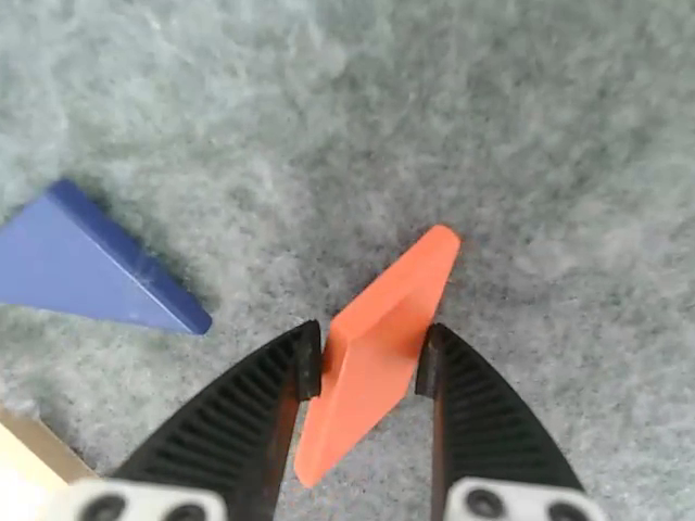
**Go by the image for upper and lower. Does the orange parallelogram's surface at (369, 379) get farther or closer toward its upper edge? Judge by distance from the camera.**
Closer

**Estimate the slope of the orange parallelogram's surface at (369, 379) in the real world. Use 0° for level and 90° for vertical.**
33 degrees

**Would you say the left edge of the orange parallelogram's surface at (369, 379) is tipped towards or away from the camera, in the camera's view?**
Towards

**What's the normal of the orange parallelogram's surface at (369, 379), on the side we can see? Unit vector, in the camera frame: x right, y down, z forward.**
[0.46, 0.54, -0.71]

